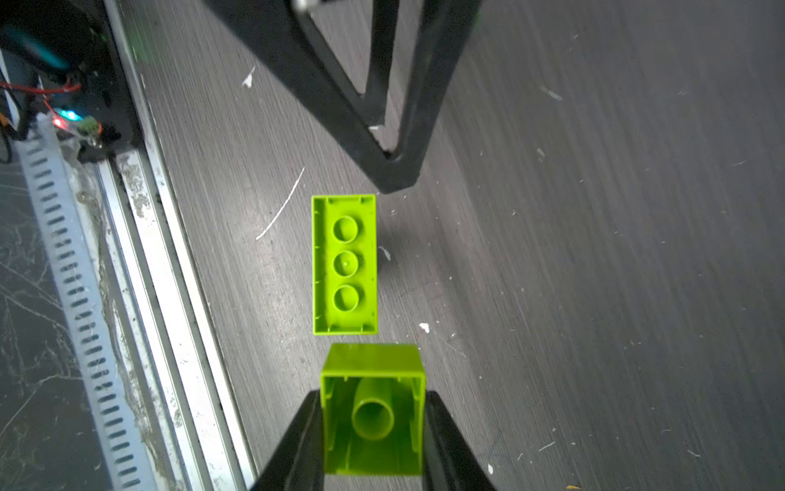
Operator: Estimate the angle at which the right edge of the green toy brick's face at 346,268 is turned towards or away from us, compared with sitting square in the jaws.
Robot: 0 degrees
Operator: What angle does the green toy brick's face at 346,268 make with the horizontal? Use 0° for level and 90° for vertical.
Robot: 0 degrees
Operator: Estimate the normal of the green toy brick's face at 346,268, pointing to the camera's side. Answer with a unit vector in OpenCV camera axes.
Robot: (0.04, -0.04, -1.00)
